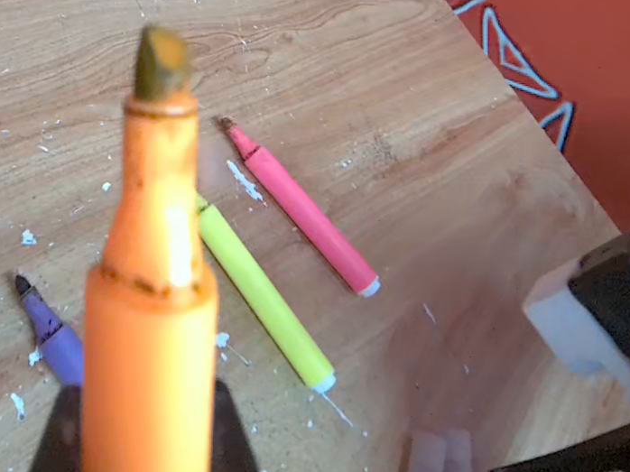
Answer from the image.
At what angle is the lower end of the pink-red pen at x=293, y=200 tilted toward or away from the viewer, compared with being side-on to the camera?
10 deg away
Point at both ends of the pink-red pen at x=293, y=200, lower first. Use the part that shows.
x=375, y=292 and x=220, y=117
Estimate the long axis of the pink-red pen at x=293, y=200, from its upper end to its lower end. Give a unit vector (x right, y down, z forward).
[0.66, 0.72, 0.23]
